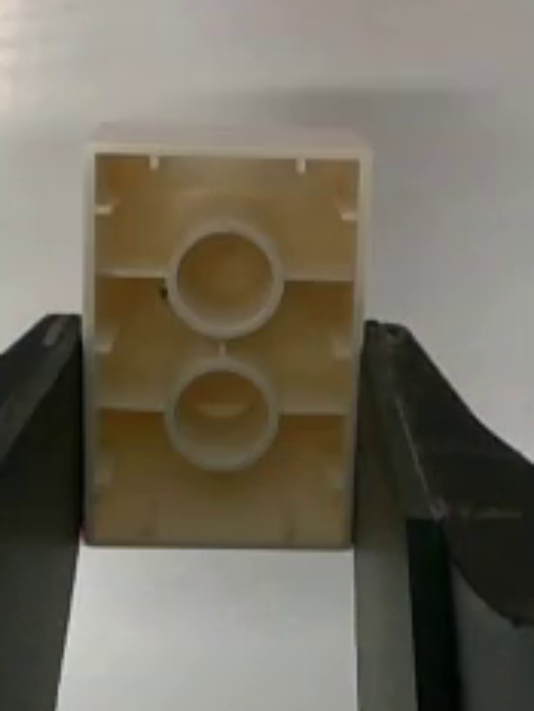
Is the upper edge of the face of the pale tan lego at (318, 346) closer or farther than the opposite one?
Closer
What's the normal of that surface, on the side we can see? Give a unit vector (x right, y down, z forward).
x=0.08, y=0.22, z=-0.97
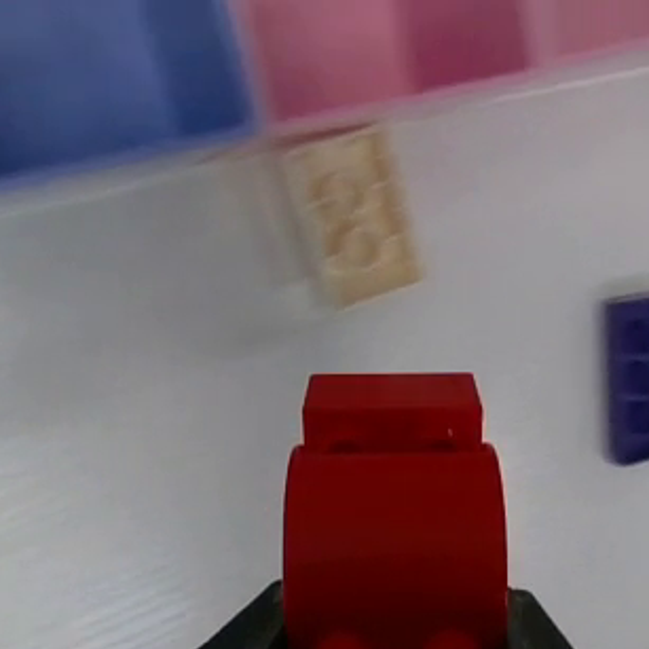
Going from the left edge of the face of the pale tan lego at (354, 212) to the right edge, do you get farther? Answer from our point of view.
Yes
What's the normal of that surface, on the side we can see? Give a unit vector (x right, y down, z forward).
x=0.31, y=0.07, z=-0.95
